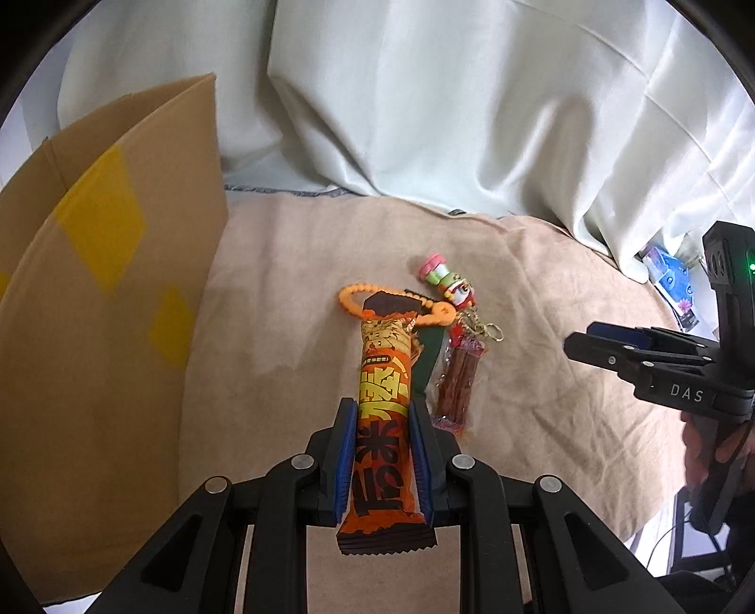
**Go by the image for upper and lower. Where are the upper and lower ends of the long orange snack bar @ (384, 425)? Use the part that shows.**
(385, 292) and (381, 555)

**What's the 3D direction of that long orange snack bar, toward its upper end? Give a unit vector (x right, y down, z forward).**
[0.03, -0.67, 0.74]

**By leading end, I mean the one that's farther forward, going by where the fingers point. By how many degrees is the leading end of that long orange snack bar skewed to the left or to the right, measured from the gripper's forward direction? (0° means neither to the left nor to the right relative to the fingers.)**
Right by 2 degrees

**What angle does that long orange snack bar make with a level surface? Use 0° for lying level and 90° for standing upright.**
15 degrees

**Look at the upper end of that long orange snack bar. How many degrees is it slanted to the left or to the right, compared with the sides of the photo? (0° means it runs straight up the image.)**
Right by 1 degree

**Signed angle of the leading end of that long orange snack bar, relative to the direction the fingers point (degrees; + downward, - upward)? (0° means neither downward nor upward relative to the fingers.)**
-31

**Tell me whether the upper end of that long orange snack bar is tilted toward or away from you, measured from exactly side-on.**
Away

